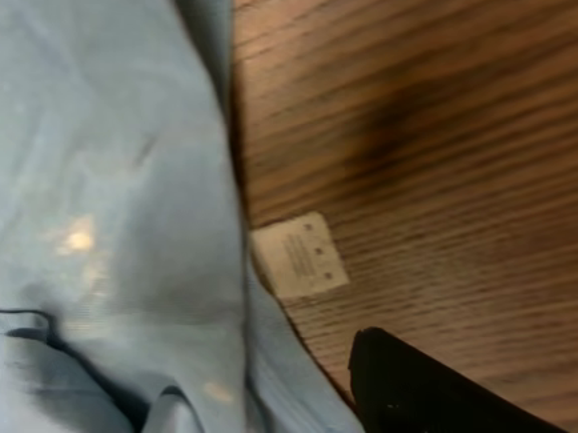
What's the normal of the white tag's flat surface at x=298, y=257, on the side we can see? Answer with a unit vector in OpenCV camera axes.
(-0.09, 0.35, -0.93)
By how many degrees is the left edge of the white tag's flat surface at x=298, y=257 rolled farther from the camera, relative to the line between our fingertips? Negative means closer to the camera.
19
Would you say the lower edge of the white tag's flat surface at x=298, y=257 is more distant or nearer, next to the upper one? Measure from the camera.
More distant
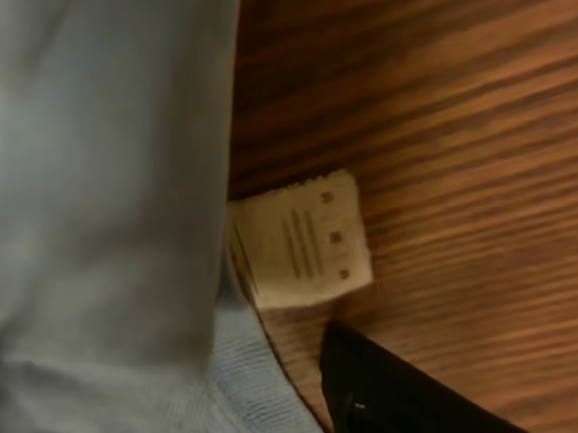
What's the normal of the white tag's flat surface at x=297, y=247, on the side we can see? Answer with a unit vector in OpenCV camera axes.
(0.21, 0.45, -0.87)
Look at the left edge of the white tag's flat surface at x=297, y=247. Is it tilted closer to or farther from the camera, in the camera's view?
Closer
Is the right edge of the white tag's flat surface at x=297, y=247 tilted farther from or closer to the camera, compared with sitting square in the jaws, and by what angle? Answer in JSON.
{"direction": "closer", "degrees": 3}
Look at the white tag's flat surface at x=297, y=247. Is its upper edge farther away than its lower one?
No
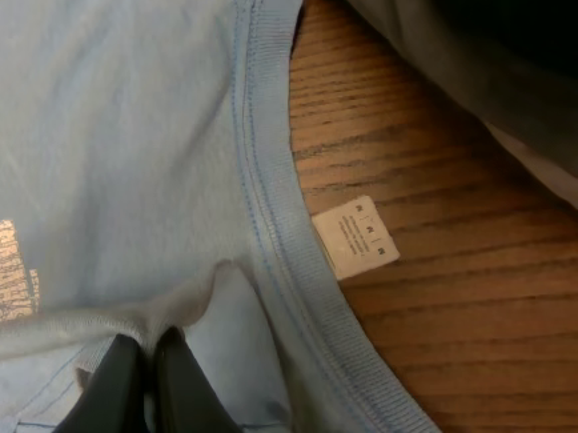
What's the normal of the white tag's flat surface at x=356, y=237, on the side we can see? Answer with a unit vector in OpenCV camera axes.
(-0.02, -0.07, -1.00)
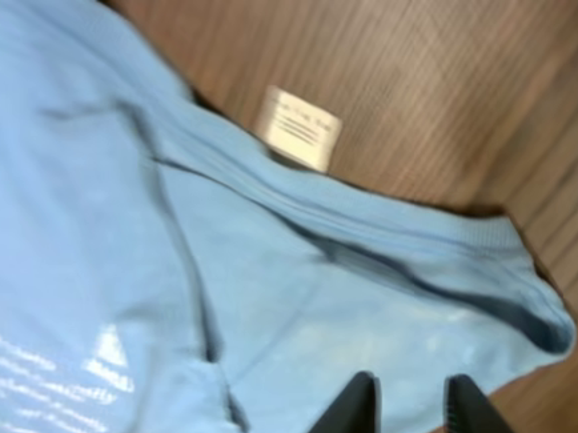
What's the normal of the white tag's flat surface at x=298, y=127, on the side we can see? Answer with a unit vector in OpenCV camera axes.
(-0.40, 0.43, -0.81)
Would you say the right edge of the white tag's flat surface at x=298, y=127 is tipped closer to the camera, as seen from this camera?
Yes
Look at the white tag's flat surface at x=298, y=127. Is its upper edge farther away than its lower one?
No
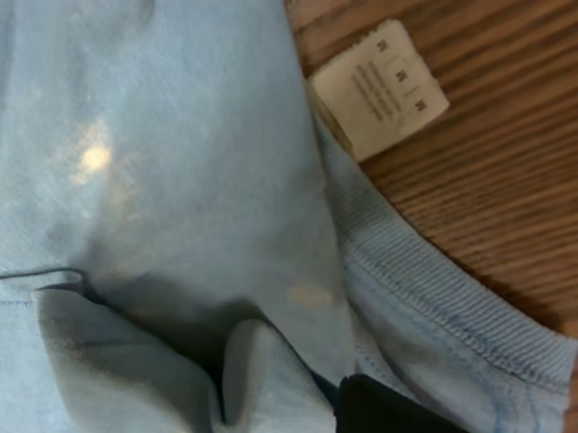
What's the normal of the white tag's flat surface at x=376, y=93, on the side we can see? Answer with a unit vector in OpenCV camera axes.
(0.03, 0.34, -0.94)
